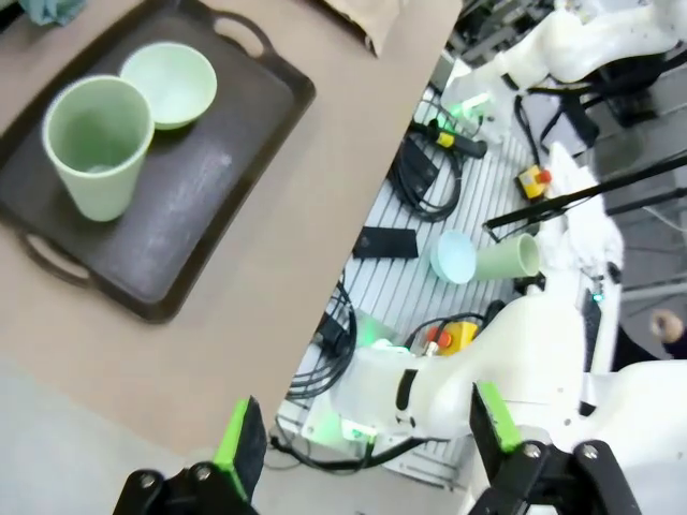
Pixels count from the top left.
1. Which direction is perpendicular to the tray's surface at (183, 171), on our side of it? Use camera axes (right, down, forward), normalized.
(0.52, -0.17, -0.84)
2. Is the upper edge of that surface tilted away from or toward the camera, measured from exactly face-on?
away from the camera
